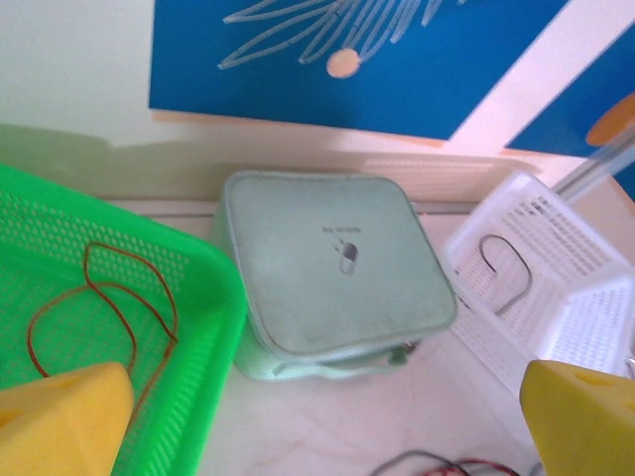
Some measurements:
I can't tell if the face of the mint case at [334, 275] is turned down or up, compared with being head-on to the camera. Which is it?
Up.
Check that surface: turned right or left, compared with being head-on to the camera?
Right.
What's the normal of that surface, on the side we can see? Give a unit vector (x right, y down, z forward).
(0.39, -0.52, -0.77)
